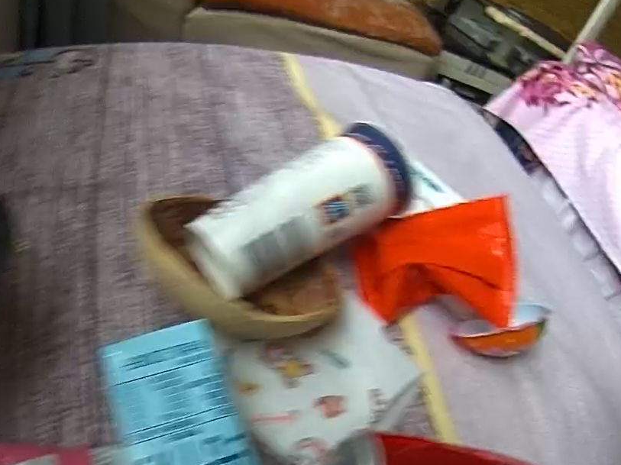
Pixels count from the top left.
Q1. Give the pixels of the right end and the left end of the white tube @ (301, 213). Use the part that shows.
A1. (404, 154) and (201, 278)

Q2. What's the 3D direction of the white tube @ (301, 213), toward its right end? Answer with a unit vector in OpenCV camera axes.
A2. [0.78, -0.50, 0.37]

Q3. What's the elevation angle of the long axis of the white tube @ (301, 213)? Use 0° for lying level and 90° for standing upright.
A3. 20 degrees.

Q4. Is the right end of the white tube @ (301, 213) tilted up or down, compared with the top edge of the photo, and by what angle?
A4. Up by 31 degrees.

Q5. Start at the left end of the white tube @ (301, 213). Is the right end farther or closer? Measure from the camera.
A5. Farther.

